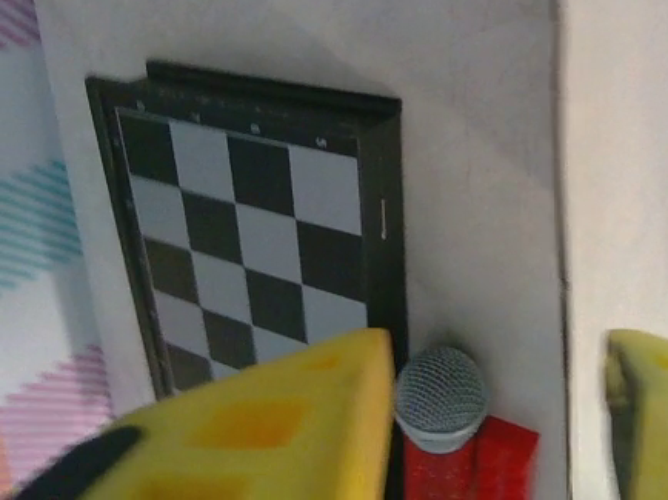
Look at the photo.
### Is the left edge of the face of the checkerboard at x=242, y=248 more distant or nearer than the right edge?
more distant

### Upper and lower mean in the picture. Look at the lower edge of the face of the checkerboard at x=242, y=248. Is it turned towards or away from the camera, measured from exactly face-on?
away

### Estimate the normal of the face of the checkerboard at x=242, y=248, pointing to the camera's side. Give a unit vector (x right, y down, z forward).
x=-0.57, y=0.46, z=-0.68

